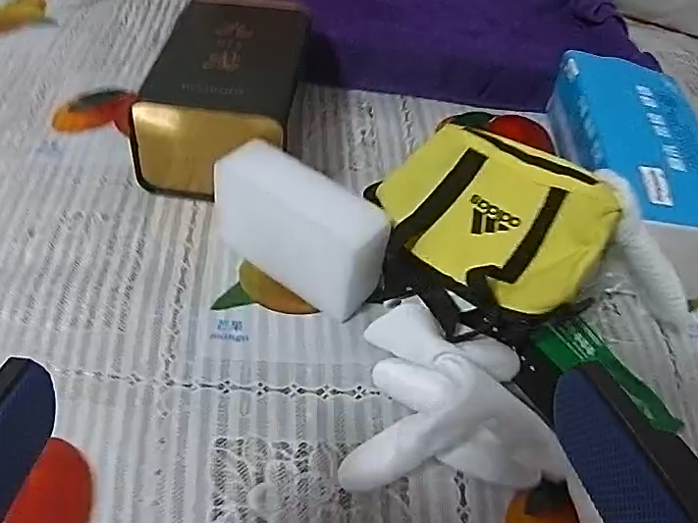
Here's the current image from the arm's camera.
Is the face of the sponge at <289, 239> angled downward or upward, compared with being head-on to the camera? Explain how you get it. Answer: Normal (right, down, forward): x=-0.56, y=0.49, z=-0.67
Result: down
